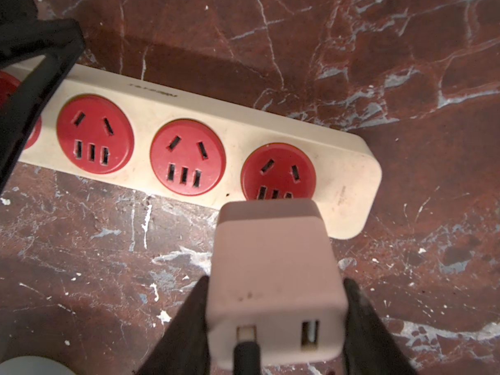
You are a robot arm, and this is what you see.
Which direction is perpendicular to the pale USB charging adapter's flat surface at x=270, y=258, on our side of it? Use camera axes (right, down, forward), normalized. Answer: [-0.05, -0.80, -0.60]
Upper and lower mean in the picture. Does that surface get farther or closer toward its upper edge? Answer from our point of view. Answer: Farther
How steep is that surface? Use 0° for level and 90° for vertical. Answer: 81 deg
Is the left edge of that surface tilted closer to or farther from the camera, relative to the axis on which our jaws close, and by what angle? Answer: 0 deg
